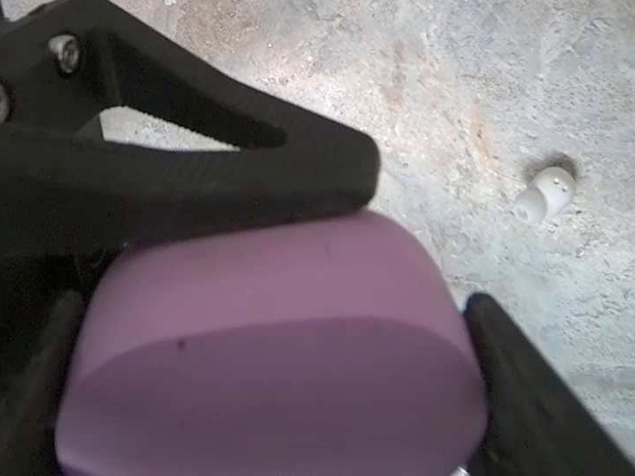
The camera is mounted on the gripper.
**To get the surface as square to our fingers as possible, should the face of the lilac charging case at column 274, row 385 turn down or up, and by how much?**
turn it 11° down

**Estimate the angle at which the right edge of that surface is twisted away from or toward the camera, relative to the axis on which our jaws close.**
0°

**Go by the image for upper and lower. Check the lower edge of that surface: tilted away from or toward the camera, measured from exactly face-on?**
away from the camera

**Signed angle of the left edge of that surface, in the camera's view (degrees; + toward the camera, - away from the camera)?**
3

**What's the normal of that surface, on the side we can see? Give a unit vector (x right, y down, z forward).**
x=0.09, y=0.60, z=-0.80

